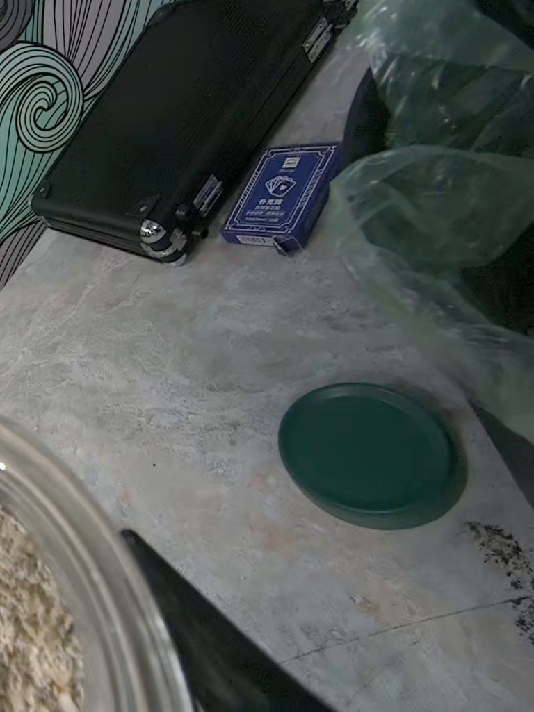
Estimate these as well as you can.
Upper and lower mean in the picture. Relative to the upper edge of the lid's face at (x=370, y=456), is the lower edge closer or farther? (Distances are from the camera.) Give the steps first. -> Normal (right, down, forward): (-0.20, -0.52, -0.83)
Result: Closer.
